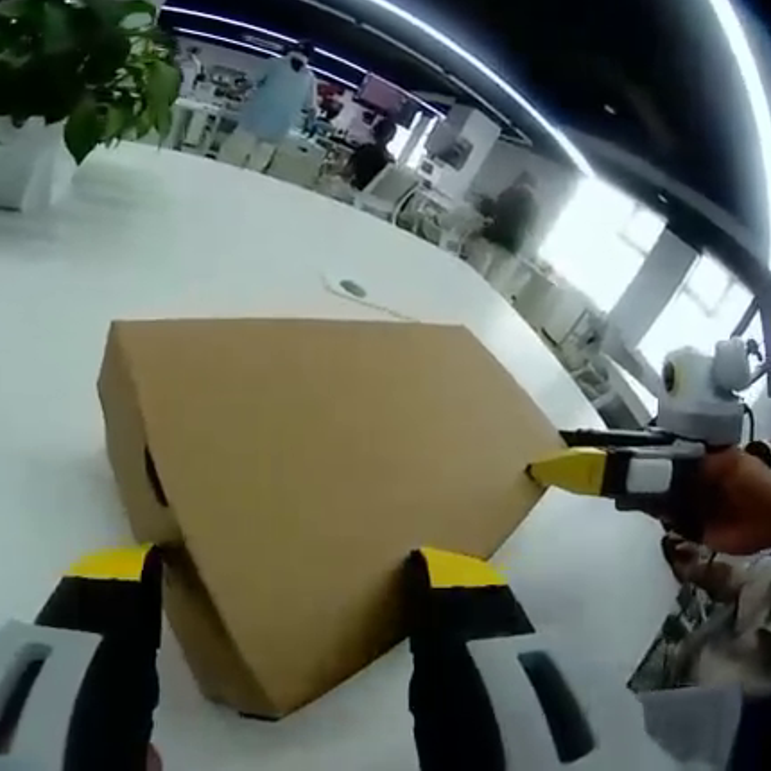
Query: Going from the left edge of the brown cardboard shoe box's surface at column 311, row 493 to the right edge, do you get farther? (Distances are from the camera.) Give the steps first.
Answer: Normal (right, down, forward): x=0.53, y=-0.66, z=-0.54
Result: Yes
